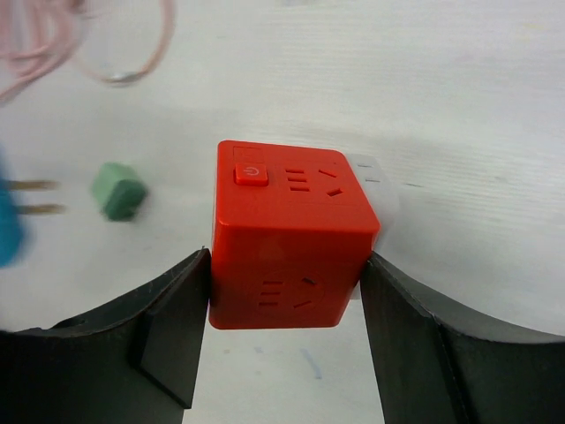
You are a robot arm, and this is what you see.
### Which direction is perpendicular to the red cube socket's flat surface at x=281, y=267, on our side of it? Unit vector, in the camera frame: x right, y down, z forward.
x=0.12, y=0.58, z=-0.81

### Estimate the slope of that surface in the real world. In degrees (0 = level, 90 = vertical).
52°

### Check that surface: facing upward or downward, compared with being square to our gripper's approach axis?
upward

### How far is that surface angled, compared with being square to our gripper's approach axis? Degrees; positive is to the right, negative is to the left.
8

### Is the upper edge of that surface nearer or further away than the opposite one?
nearer

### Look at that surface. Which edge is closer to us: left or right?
the left edge

